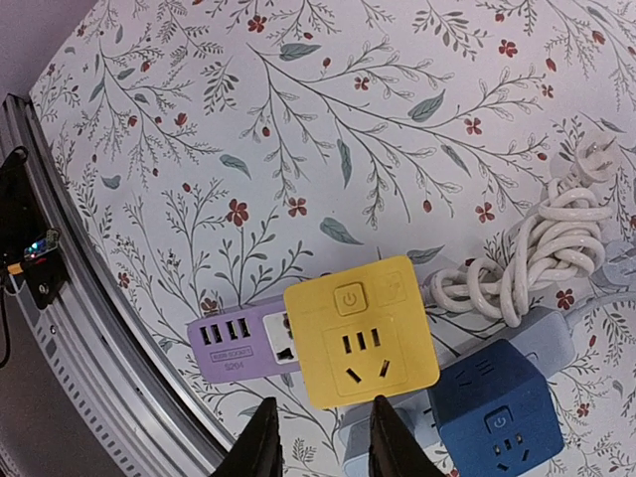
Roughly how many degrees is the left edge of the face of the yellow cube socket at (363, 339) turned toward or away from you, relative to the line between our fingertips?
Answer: away from me by 12°
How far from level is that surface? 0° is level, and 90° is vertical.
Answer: 3°
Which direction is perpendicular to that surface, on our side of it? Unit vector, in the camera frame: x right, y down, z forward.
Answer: [-0.22, -0.04, -0.98]
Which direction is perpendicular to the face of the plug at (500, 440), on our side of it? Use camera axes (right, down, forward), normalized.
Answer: [-0.18, 0.02, -0.98]
